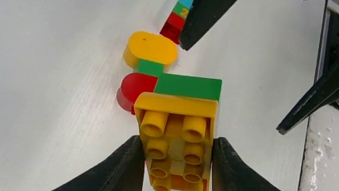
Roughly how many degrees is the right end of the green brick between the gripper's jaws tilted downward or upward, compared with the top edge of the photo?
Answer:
Down by 8°
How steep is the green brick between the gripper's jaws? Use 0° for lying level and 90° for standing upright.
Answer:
24°
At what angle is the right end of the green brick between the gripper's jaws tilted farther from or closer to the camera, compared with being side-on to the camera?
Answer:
Closer by 6°
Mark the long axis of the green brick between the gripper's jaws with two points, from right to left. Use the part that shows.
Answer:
x=220, y=91 and x=155, y=82
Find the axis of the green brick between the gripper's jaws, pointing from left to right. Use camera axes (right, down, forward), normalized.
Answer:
(0.98, 0.13, -0.17)
